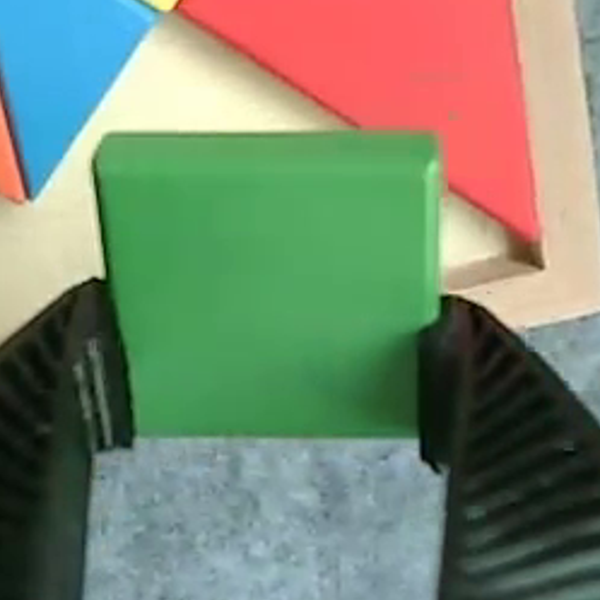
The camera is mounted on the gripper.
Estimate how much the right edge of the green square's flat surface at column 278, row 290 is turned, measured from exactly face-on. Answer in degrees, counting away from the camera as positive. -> -4
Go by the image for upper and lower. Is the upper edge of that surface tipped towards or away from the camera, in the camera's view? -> towards the camera
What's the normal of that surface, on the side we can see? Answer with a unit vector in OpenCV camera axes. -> (-0.04, 0.56, -0.82)
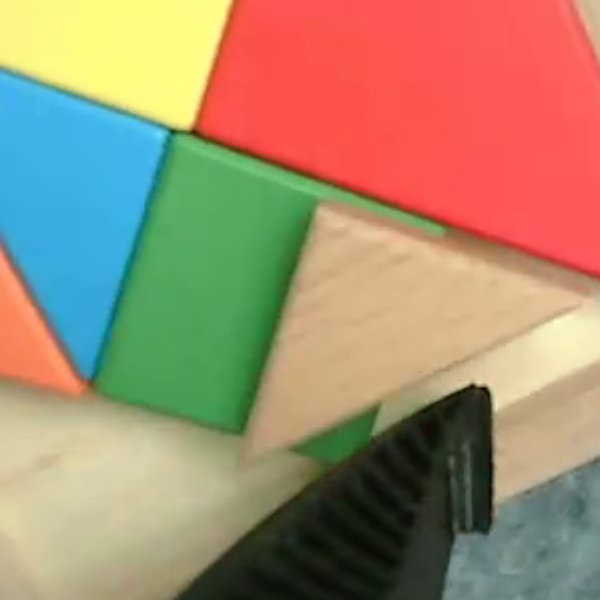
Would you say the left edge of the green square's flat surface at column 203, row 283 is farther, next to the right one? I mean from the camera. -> yep
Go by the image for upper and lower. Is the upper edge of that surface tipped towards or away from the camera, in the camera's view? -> towards the camera
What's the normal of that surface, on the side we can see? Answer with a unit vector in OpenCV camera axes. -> (-0.14, 0.25, -0.96)
